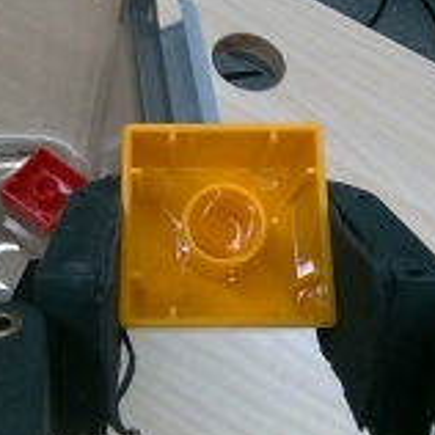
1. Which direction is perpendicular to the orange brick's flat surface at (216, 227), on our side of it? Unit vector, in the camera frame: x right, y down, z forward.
[0.09, -0.29, -0.95]
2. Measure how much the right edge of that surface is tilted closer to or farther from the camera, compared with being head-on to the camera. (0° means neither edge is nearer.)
5° farther from the camera
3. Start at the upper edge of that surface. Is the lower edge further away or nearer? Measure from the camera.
nearer
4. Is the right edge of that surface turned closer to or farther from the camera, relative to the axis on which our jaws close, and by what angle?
0°
